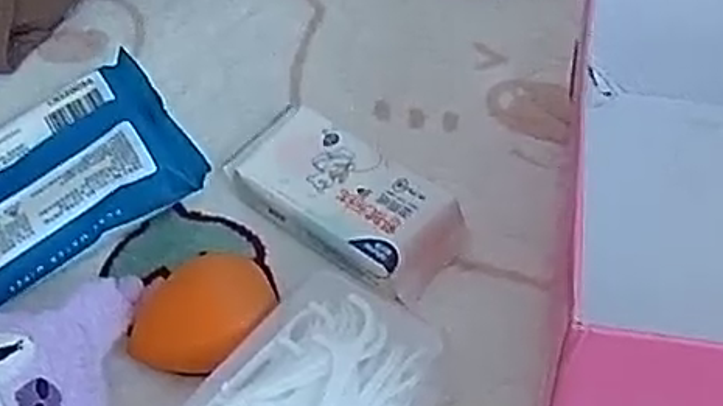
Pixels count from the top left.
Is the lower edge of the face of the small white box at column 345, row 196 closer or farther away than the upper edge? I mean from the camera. Closer.
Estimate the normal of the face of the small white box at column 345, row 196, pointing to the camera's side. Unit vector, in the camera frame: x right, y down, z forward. (-0.04, -0.63, -0.78)
